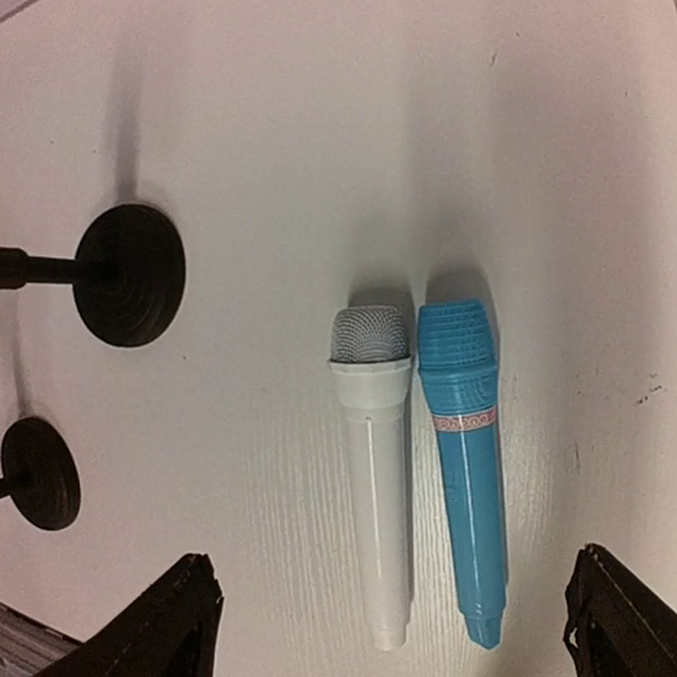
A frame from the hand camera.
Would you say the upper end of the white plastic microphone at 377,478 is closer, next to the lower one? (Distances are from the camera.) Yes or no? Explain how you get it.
Ends: upper 362,306; lower 393,649
Axis, lower to upper (right, down, forward): x=-0.09, y=-0.98, z=-0.17
Result: yes
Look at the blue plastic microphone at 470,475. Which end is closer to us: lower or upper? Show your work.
Ends: lower 487,648; upper 448,302
Axis, upper to lower (right, down, forward): x=0.16, y=0.98, z=0.11
Result: the upper end
